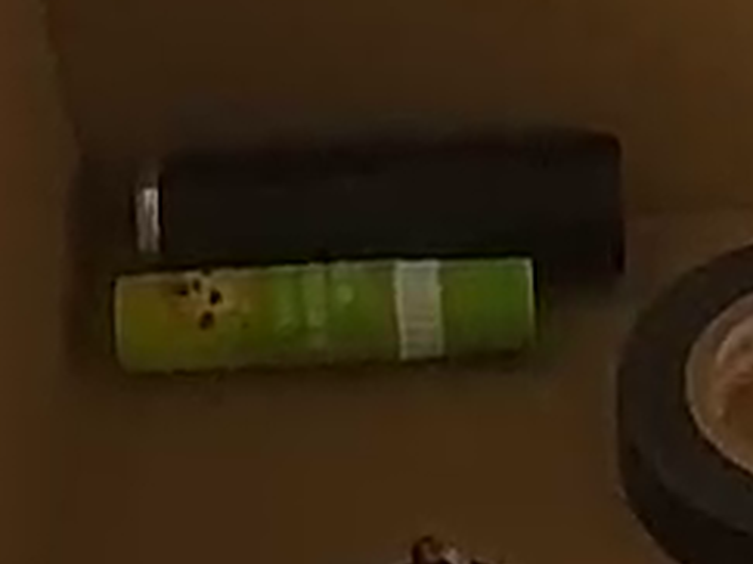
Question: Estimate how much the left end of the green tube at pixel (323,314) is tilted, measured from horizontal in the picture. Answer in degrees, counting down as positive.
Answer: 3

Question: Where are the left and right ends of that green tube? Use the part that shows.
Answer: (111,328) and (535,302)

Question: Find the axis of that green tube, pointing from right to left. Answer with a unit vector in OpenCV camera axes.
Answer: [-1.00, 0.06, -0.01]

